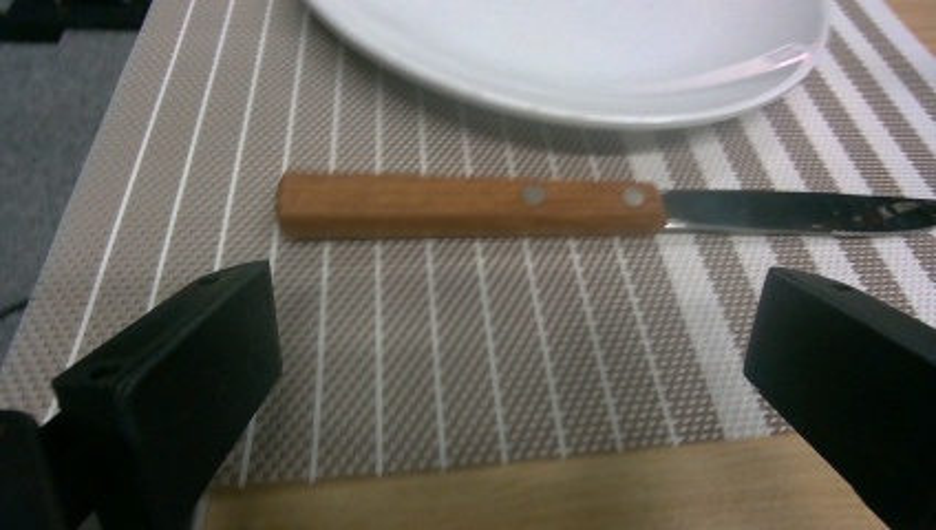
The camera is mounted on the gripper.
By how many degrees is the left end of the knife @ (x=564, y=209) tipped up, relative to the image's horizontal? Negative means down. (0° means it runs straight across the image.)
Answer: 1
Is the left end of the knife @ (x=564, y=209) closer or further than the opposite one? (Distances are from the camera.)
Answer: closer
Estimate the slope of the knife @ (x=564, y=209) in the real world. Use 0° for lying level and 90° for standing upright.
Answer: 5°
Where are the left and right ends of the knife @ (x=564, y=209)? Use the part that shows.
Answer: (x=276, y=204) and (x=935, y=216)
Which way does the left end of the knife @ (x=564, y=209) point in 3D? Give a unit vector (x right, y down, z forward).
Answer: x=-0.97, y=0.01, z=-0.24
